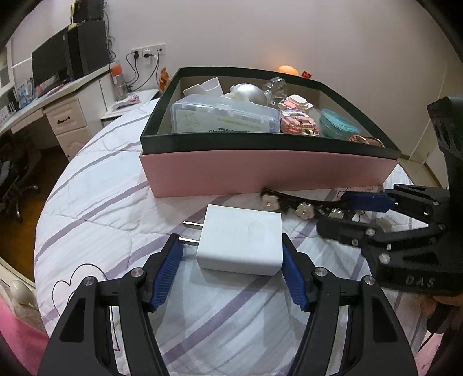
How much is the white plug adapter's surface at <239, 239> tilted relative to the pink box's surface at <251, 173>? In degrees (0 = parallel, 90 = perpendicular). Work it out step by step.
Normal (right, down, forward): x=0.06, y=-0.65, z=-0.76
Other normal: x=0.13, y=0.74, z=-0.66
Result: 88 deg
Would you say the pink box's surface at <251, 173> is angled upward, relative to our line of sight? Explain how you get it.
Normal (right, down, forward): x=0.13, y=0.74, z=-0.66
Result: Nope
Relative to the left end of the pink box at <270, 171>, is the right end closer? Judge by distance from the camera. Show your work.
Ends: right <397, 173>; left <140, 177>
Axis, left to right (right, down, forward): x=0.99, y=-0.04, z=0.14
Result: Nope
